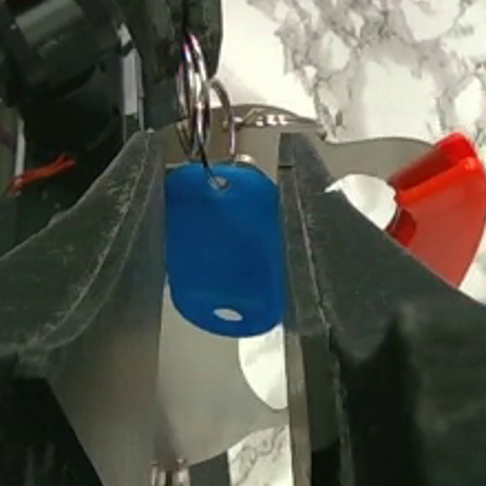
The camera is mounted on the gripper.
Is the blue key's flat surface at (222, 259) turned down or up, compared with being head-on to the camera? down
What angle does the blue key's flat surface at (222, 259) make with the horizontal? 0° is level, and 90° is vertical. 62 deg
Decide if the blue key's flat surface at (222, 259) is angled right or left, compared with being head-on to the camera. left
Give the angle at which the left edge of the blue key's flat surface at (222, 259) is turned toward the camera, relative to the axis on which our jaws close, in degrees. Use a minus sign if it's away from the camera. -6
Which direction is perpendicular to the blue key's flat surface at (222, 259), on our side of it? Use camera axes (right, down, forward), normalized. [-0.13, 0.48, -0.87]
